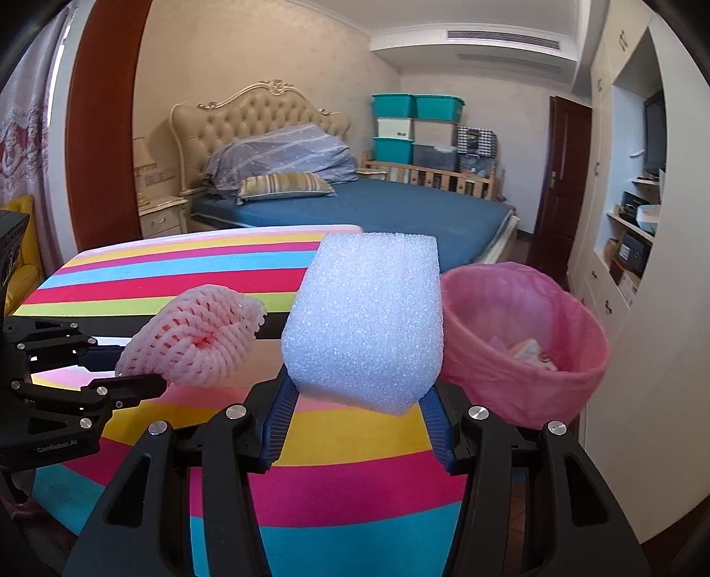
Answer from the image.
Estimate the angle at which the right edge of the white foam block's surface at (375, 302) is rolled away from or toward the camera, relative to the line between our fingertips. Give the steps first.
Normal (right, down, forward): [-0.02, -0.62, -0.78]
Line between the fingertips: [1.00, 0.00, -0.01]
Result: 1° toward the camera
